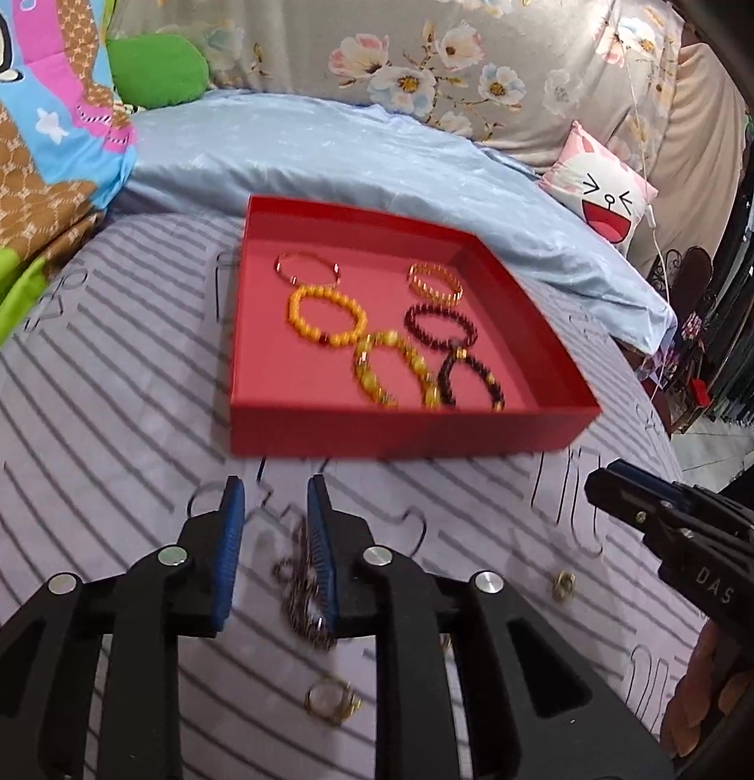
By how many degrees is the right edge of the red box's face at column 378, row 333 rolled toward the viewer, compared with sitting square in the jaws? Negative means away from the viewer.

-4

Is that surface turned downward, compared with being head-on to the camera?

Nope.

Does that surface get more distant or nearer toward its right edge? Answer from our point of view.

More distant.

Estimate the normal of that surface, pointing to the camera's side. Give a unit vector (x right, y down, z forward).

x=0.30, y=-0.63, z=-0.72

